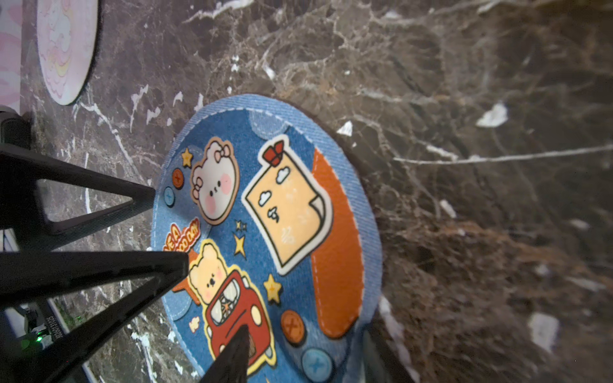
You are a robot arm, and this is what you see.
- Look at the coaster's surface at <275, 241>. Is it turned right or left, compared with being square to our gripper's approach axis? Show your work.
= Normal (right, down, forward): (-0.45, 0.06, -0.89)
Fingers: (0.00, -0.45, 0.90)
Result: left
